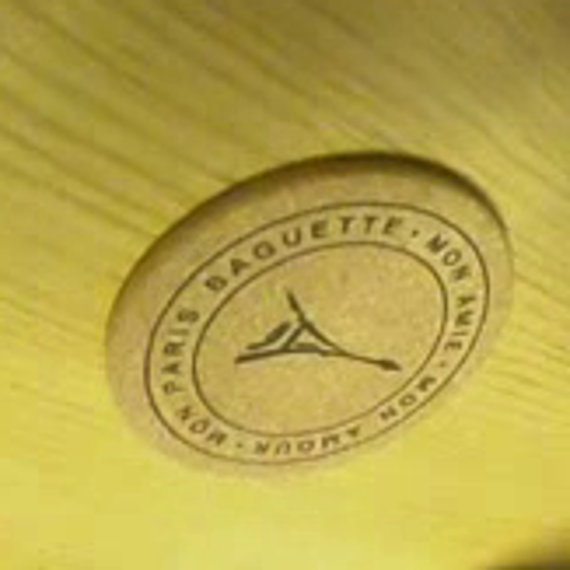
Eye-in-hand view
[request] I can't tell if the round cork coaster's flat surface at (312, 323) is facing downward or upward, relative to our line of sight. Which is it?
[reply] down
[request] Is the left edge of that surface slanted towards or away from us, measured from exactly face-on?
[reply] towards
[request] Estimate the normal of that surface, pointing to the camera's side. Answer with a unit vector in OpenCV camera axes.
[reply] [0.37, 0.64, -0.67]
